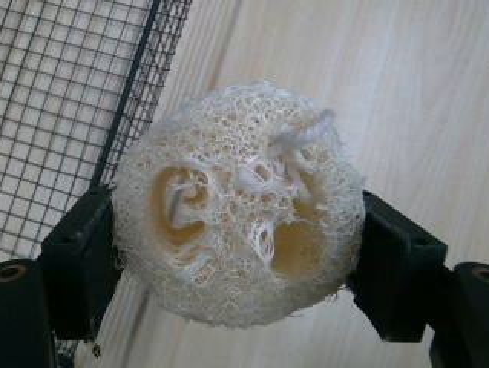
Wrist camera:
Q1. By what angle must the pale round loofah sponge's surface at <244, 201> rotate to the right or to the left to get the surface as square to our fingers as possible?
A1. Turn it right by 1°

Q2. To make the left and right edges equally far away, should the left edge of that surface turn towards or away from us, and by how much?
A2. Turn it away from us by 7°

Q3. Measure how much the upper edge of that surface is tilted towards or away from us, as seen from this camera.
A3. Towards by 5°

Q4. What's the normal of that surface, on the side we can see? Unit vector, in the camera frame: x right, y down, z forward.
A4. [0.12, 0.04, -0.99]

